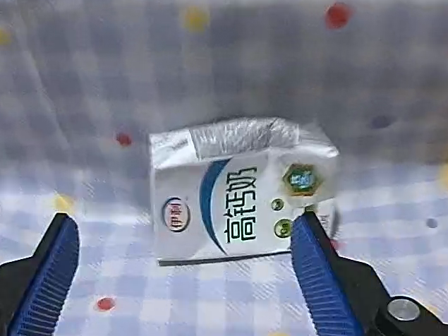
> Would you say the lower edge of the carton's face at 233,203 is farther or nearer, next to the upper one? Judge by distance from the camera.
Farther.
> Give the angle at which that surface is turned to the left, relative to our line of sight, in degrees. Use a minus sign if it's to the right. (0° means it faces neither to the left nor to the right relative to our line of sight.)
-15
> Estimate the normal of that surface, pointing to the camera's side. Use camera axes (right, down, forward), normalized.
[0.22, 0.38, -0.90]
